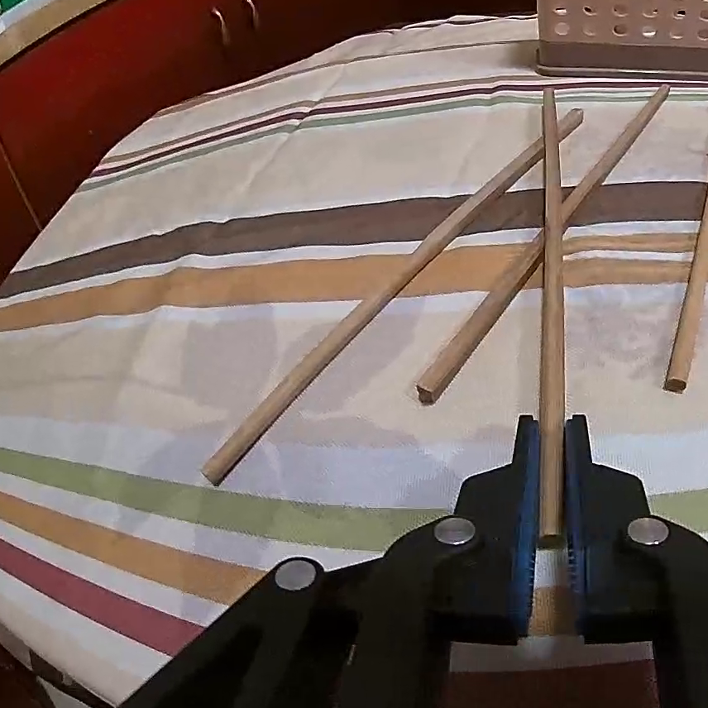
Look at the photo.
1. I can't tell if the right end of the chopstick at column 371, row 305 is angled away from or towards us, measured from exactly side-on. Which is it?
away
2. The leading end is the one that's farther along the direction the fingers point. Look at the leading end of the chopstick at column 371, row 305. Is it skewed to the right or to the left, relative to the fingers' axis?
right
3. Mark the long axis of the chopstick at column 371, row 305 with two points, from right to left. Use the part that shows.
column 549, row 141 and column 209, row 481
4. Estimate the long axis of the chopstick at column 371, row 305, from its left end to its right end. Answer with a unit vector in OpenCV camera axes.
[0.66, -0.69, 0.29]
